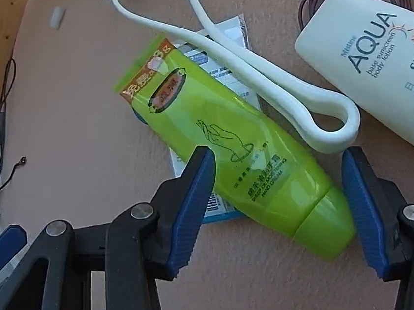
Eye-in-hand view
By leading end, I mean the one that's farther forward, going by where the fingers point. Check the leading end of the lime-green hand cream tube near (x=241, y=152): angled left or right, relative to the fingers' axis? Left
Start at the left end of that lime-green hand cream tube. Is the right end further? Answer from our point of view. No
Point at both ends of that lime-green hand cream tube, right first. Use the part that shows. (x=351, y=238) and (x=138, y=57)
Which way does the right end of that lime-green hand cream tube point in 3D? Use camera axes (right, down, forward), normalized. [0.62, 0.59, -0.52]
